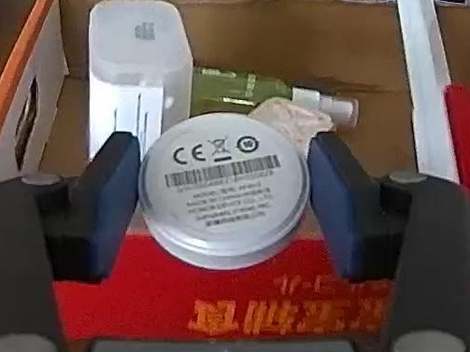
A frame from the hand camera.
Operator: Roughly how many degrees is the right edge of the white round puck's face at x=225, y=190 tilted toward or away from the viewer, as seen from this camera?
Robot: toward by 1 deg
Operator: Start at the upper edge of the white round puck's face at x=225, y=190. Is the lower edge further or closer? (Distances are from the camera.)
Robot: closer
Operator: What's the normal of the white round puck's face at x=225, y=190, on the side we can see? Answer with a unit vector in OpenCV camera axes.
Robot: (-0.01, -0.55, -0.83)
